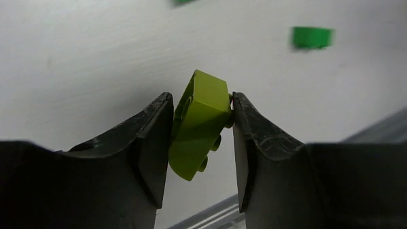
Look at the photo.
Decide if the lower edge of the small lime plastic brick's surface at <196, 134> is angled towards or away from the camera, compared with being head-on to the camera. away
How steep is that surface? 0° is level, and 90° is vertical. 26°
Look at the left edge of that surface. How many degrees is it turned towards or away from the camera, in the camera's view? 3° away
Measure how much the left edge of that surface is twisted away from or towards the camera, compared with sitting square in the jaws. 1° towards
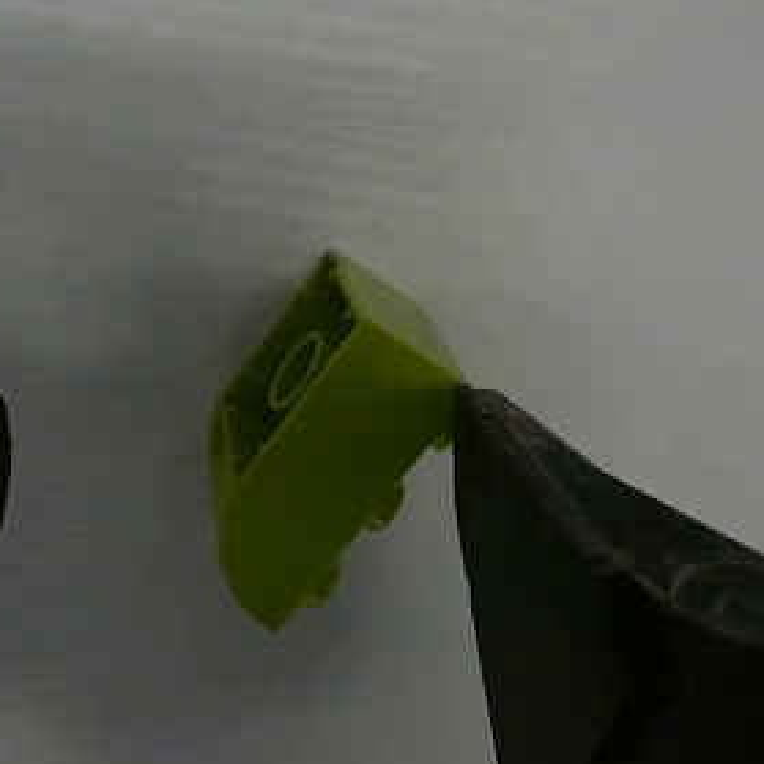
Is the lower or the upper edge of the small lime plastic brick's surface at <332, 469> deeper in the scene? lower
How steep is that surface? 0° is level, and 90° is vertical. 2°
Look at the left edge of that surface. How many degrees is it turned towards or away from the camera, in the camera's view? 10° towards
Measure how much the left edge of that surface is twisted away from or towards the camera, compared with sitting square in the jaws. 6° towards
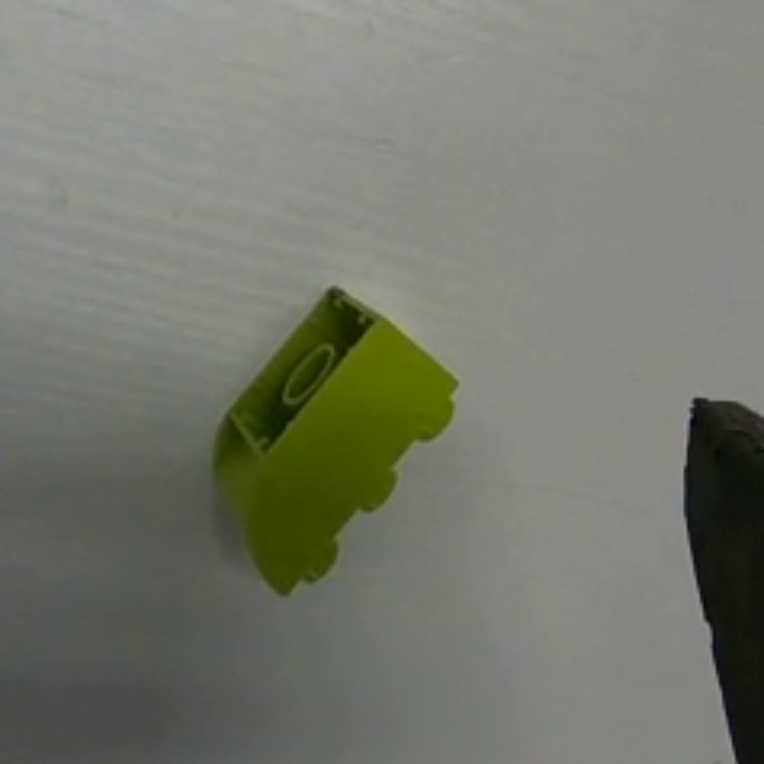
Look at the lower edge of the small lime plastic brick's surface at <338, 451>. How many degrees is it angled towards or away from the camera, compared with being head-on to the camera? 17° away
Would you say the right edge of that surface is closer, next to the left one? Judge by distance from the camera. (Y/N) N
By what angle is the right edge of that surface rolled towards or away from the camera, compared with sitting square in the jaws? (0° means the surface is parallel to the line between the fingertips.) 17° away
